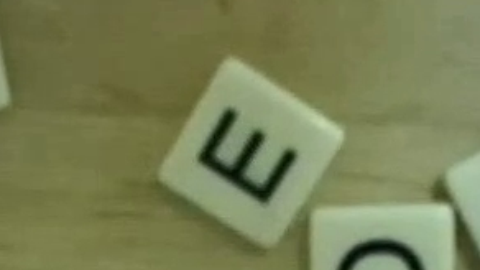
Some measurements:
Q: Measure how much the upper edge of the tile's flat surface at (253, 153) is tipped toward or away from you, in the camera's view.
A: 6 degrees toward
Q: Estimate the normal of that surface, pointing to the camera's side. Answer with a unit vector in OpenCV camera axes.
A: [-0.10, 0.08, -0.99]
